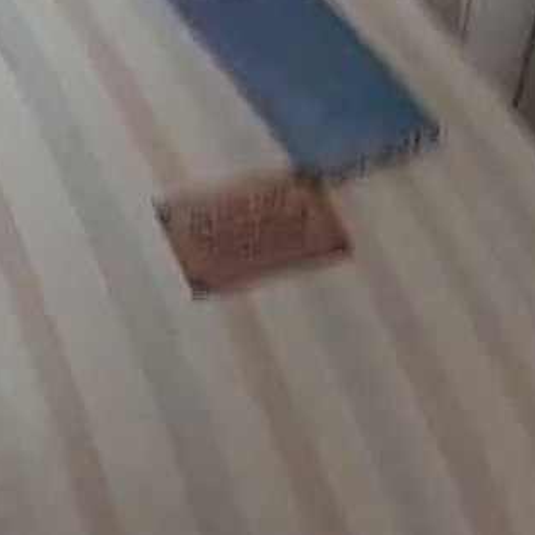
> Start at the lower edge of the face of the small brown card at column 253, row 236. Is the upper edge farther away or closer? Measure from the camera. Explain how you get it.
Normal (right, down, forward): [0.08, -0.59, -0.81]
Result: Farther away
